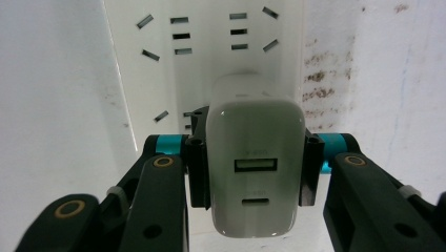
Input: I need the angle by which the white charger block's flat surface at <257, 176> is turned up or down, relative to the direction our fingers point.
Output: Down by 3°
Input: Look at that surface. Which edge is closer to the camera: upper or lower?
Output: Upper
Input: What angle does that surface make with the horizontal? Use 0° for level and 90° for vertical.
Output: 4°
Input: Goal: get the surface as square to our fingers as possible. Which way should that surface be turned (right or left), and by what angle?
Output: Turn it left by 2°
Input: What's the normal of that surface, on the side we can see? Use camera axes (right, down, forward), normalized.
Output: [0.05, 0.35, -0.94]
